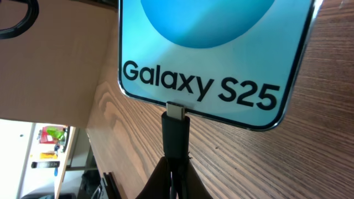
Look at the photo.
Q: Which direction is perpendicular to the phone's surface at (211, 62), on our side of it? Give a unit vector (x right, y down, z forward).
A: [-0.40, 0.22, -0.89]
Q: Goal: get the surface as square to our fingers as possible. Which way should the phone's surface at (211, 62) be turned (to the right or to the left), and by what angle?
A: turn it to the right by 24°
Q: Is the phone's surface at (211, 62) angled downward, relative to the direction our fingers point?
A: nope
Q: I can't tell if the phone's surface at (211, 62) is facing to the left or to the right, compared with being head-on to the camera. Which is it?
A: to the left
